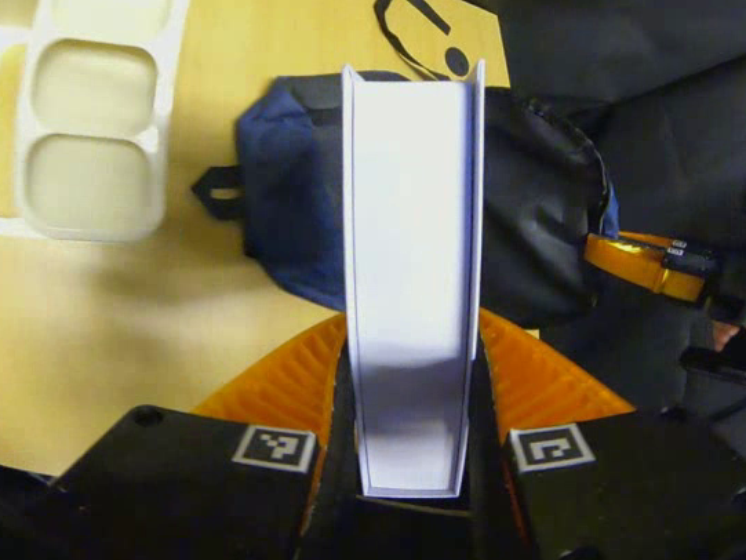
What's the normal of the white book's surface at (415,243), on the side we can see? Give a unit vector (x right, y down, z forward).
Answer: [-0.07, 0.34, -0.94]
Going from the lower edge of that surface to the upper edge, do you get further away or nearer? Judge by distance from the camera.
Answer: nearer
